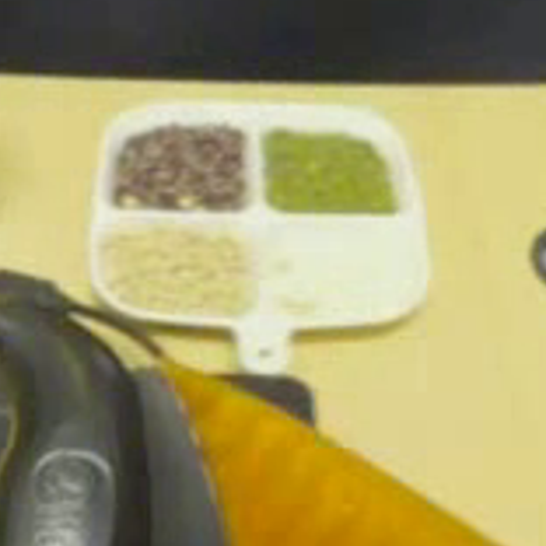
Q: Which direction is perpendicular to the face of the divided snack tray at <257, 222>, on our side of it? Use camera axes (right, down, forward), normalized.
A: (0.08, -0.64, -0.76)
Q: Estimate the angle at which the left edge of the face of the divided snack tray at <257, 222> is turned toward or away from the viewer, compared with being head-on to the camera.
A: toward by 5°
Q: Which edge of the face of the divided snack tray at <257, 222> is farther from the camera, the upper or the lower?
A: upper
